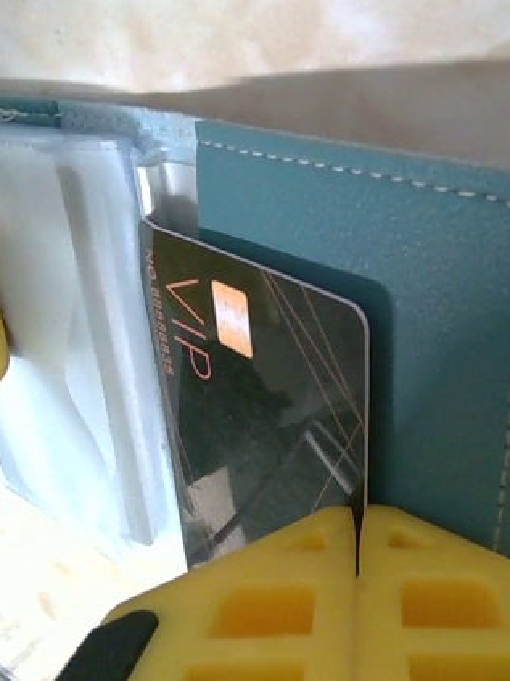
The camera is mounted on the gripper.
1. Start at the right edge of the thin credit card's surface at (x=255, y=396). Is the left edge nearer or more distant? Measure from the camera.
More distant.
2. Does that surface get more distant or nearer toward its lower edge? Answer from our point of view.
More distant.
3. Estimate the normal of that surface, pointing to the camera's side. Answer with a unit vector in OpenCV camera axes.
(-0.74, 0.32, -0.60)
